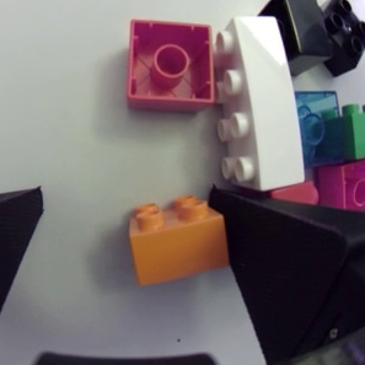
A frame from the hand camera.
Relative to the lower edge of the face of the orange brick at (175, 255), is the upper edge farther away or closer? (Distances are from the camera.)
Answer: Closer.
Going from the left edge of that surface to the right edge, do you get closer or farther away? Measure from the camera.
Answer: Farther away.
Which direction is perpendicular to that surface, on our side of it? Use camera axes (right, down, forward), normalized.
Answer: [0.20, 0.07, -0.98]
